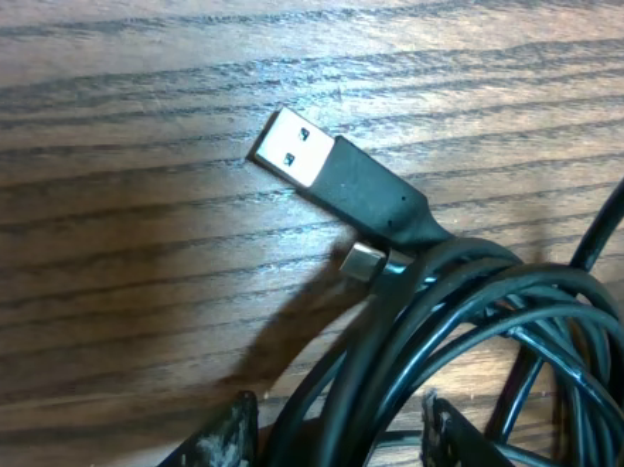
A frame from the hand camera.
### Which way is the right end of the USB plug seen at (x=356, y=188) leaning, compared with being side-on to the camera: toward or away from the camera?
Away

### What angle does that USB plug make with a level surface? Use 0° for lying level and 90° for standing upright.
2°

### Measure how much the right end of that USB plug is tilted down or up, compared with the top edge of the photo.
33° down

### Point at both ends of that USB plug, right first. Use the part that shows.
(x=444, y=245) and (x=265, y=129)

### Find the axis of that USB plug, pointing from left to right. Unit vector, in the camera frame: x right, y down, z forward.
[0.84, 0.49, 0.22]

